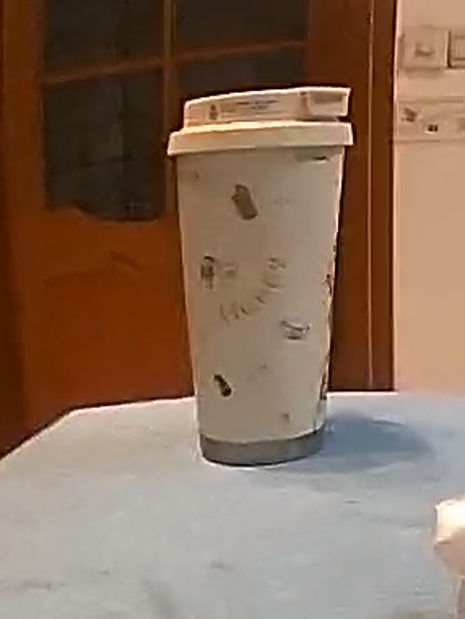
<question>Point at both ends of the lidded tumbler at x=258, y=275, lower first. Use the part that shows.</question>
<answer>x=262, y=465 and x=261, y=87</answer>
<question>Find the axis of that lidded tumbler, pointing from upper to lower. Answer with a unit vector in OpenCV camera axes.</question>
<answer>x=0.05, y=0.98, z=0.21</answer>
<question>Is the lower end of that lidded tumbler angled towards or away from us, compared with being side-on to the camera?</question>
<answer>away</answer>
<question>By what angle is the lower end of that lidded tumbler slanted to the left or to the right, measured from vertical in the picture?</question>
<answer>0°</answer>
